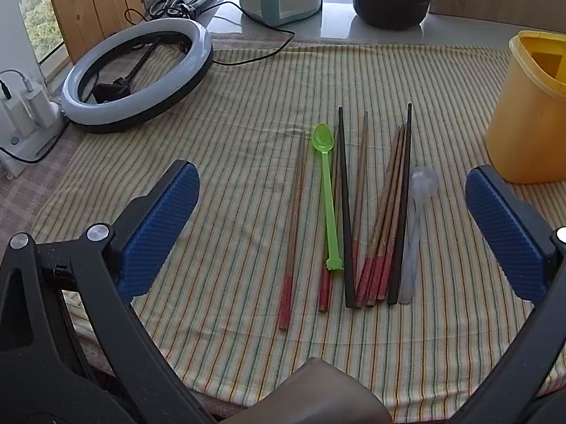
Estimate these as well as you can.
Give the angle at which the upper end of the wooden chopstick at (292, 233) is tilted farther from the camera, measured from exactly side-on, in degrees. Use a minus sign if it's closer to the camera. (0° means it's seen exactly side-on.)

30

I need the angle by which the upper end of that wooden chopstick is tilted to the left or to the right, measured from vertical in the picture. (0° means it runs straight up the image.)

right by 6 degrees

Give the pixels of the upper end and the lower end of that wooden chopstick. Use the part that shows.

(303, 134) and (283, 330)

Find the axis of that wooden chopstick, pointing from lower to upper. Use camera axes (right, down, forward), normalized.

x=0.12, y=-0.86, z=0.50

